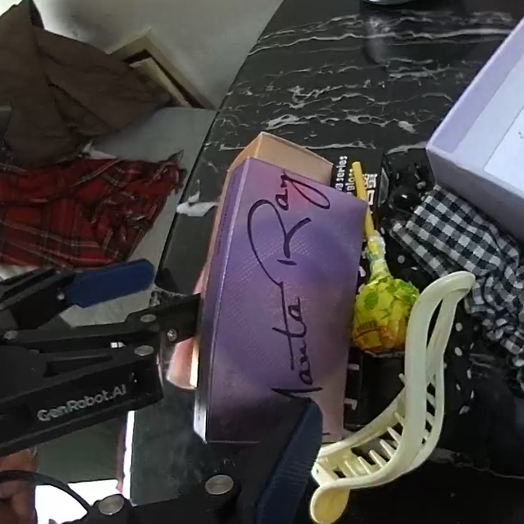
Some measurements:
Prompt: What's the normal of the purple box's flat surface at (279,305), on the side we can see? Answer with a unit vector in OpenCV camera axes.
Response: (0.33, -0.16, -0.93)

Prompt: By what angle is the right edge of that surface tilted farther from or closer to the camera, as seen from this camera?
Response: Farther by 22 degrees.

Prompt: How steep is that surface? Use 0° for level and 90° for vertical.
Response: 54 degrees.

